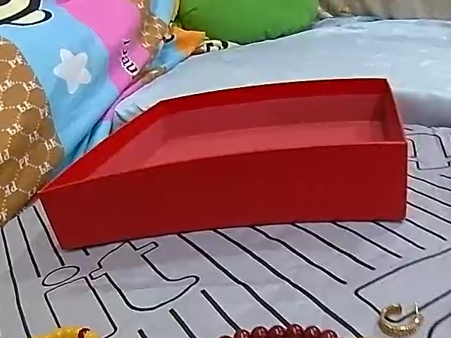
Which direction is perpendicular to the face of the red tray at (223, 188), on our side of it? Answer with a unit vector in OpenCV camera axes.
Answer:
[-0.23, 0.38, -0.89]
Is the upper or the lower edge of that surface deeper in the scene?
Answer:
lower
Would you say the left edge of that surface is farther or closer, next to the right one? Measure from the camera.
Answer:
farther
